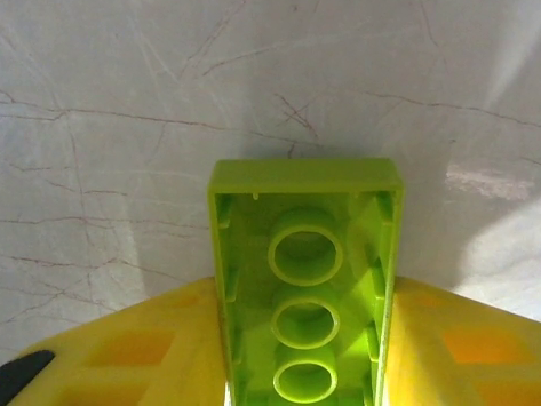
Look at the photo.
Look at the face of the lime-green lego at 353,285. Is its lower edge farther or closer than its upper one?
farther
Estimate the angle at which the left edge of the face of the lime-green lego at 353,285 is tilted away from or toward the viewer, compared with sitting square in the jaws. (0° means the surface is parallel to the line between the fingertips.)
toward the viewer by 3°
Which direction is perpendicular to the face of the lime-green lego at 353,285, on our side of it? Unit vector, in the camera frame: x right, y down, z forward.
x=0.00, y=0.53, z=-0.85
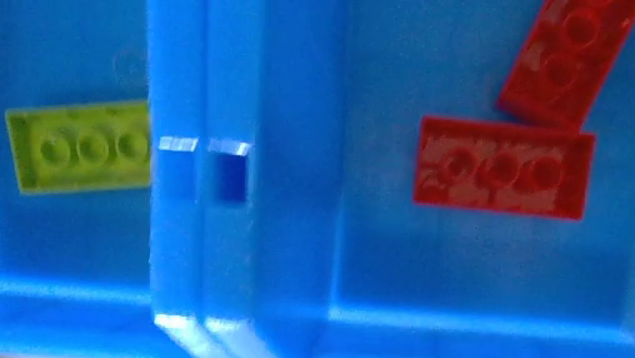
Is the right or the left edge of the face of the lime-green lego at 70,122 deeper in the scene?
the left edge
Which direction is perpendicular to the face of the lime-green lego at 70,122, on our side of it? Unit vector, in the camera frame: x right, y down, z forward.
x=-0.15, y=-0.01, z=-0.99
